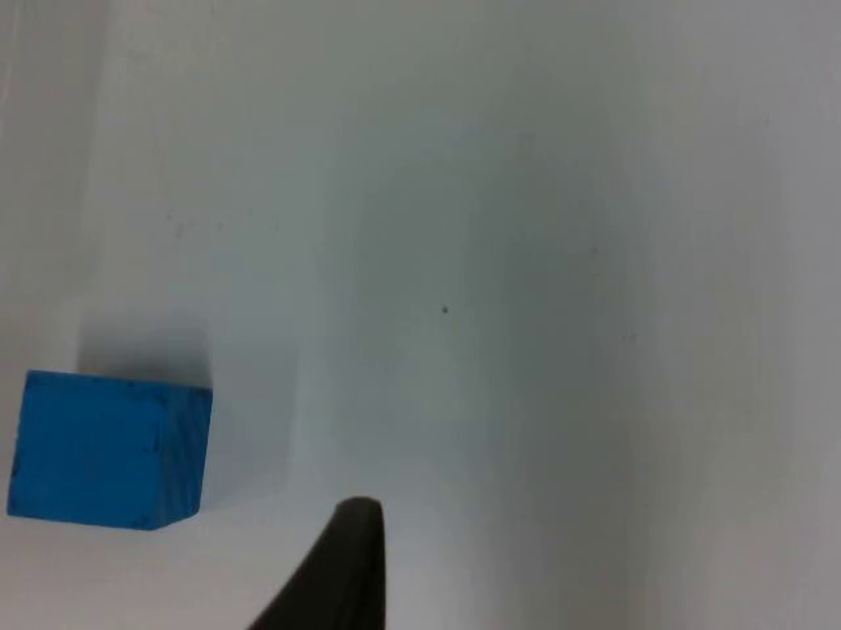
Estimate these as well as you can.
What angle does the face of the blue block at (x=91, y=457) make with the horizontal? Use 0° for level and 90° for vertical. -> 1 deg
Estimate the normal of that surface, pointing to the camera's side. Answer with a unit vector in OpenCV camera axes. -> x=-0.05, y=-0.16, z=-0.99
